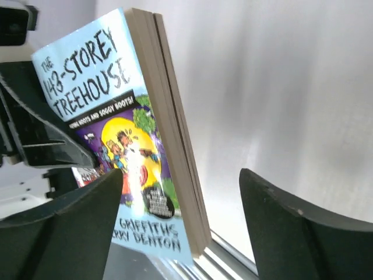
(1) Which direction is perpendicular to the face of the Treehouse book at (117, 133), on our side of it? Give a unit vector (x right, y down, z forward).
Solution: [-0.50, 0.37, -0.78]
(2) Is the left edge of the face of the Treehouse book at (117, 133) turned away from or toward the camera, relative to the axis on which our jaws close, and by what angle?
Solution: 31 degrees away.
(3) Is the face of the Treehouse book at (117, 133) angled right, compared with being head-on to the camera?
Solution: Nope.
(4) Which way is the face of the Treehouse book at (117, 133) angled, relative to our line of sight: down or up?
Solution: Down.
